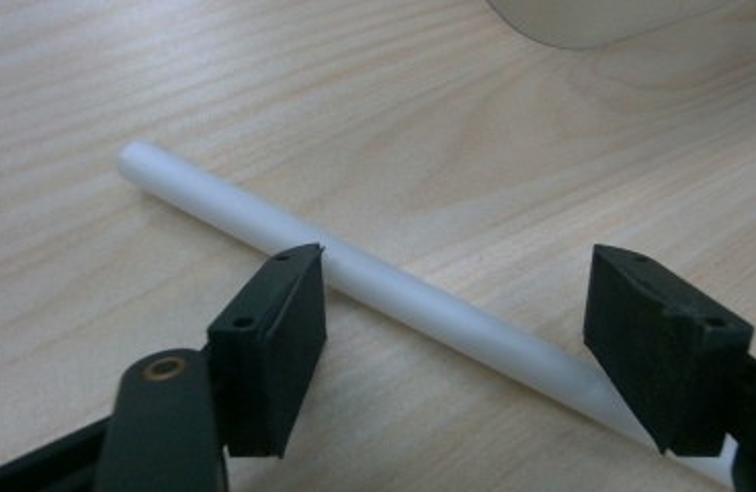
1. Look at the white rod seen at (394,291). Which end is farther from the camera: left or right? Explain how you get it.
Ends: right (663,429); left (121,150)
Axis, left to right (right, down, forward): (0.88, 0.45, -0.18)
Result: left
